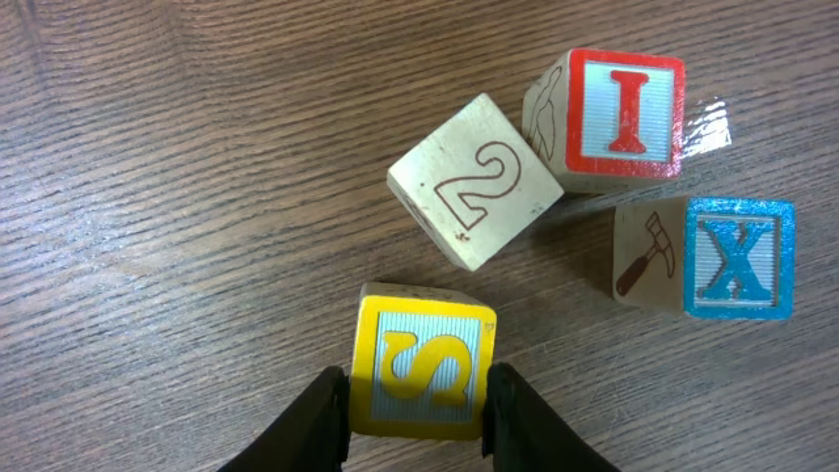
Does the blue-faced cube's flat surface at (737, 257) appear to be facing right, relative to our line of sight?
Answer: yes
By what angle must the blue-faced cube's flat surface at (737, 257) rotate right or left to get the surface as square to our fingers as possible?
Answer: turn it left by 5°
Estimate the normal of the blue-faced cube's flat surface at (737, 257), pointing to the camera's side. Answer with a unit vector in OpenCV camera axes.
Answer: (0.07, -0.02, -1.00)
